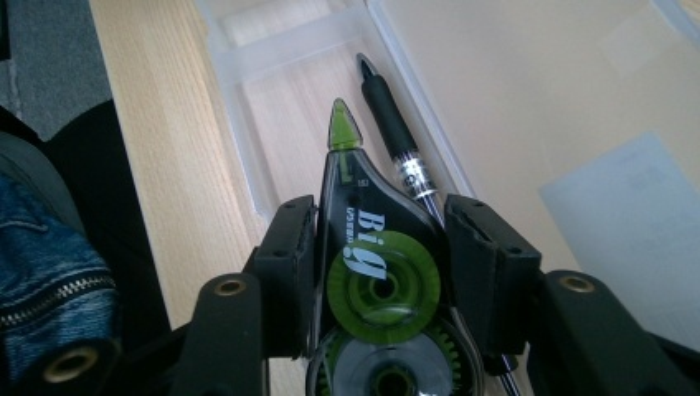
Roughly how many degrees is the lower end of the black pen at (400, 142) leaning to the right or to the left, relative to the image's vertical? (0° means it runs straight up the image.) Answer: to the right by 26 degrees
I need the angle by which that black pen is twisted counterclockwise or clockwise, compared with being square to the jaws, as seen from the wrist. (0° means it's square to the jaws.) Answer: counterclockwise by 26 degrees
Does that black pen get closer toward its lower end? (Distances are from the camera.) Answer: yes
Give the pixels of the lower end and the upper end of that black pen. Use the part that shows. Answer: (441, 227) and (357, 54)
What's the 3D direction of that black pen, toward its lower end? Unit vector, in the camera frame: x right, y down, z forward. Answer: x=0.38, y=0.89, z=-0.25
